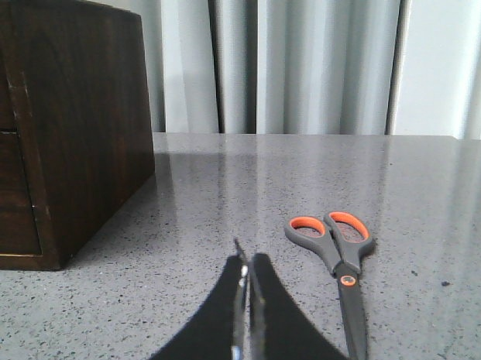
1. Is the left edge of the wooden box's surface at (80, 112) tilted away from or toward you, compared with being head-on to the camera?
Toward
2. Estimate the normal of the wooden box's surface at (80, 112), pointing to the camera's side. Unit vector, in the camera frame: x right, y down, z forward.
(1.00, 0.04, -0.09)
